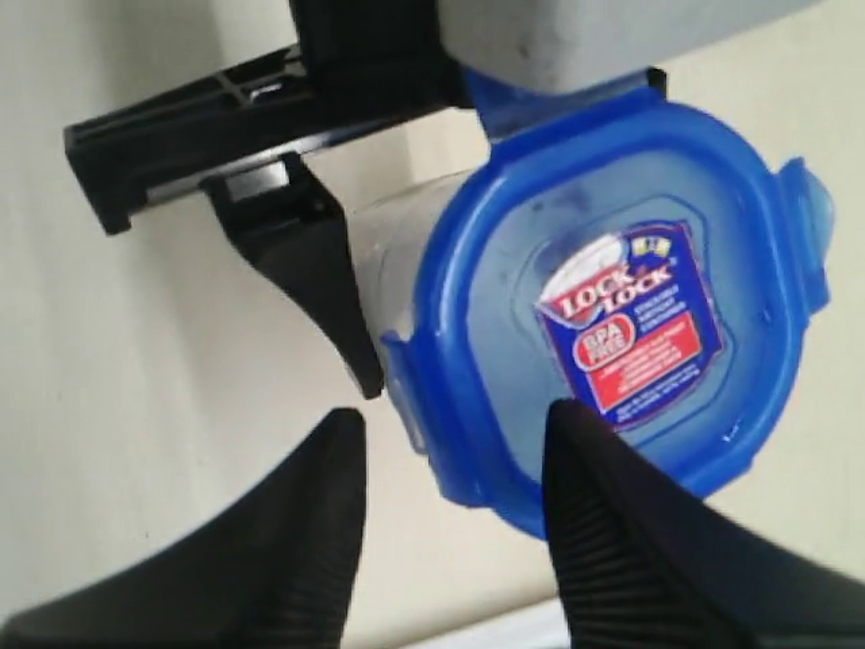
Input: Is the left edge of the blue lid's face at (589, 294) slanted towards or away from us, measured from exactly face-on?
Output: Towards.
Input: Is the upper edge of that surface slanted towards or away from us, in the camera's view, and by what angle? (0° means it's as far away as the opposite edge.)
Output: Towards by 7 degrees.
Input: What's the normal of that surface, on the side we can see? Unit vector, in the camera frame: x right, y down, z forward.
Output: [0.36, 0.14, -0.92]
